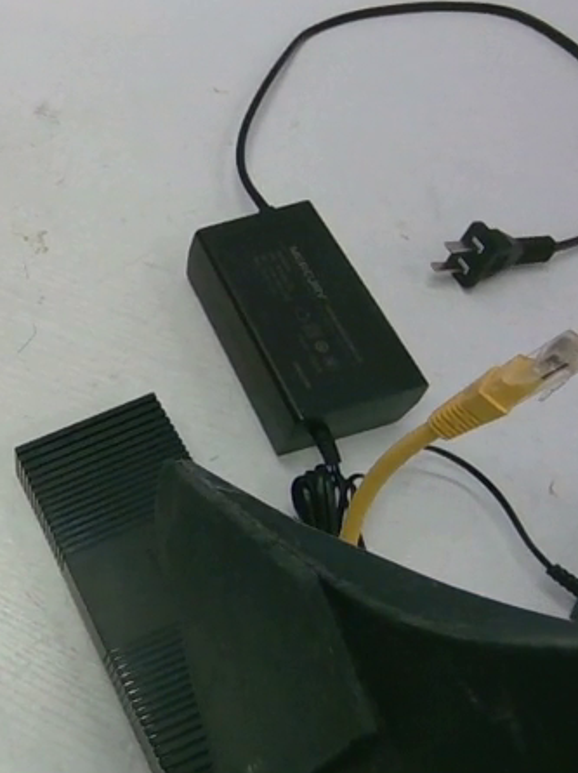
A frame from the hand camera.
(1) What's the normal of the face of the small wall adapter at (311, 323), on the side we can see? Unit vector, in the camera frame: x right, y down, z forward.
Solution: (0.24, -0.48, -0.84)
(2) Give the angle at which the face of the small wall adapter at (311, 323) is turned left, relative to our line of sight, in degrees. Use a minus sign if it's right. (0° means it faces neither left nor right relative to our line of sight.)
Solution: -17
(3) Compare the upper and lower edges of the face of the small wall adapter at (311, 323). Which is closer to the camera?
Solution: Lower
